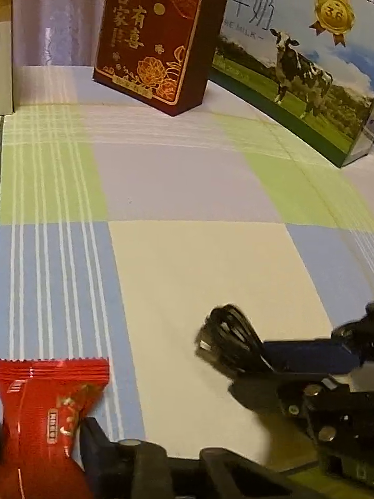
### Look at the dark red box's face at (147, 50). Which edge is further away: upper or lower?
the lower edge

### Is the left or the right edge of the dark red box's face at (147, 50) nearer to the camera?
the right edge

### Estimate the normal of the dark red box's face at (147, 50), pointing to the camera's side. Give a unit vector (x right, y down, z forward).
[-0.51, 0.47, -0.72]

